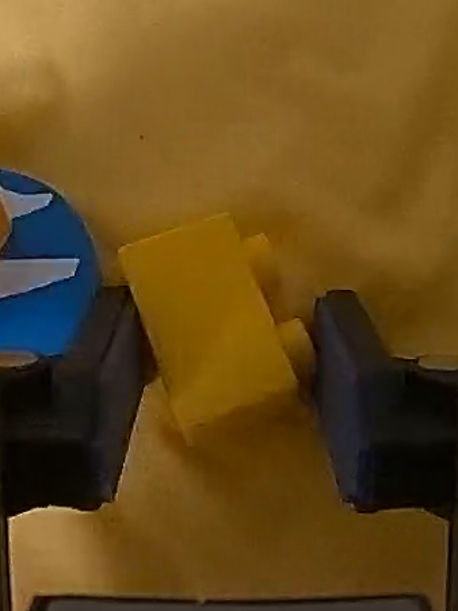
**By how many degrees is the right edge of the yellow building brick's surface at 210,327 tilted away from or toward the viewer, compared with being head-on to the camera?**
3° toward the viewer

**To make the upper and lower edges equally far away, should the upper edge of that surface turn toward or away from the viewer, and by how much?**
turn it 13° toward the viewer

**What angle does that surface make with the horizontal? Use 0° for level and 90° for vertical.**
6°

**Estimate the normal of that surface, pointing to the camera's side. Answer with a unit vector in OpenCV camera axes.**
[-0.04, -0.24, -0.97]

